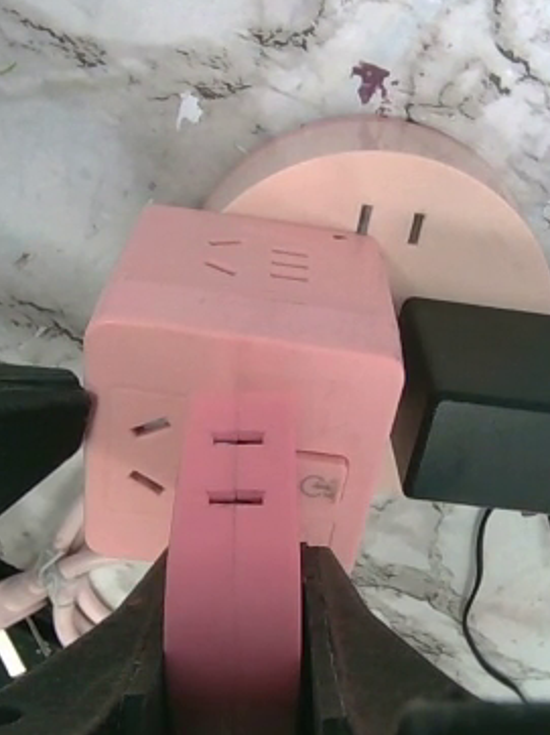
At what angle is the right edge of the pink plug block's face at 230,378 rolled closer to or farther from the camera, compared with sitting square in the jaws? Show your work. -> Normal (right, down, forward): x=-0.08, y=0.47, z=-0.88
Line between the fingertips: x=1.00, y=-0.02, z=-0.03
Result: 4 degrees closer.
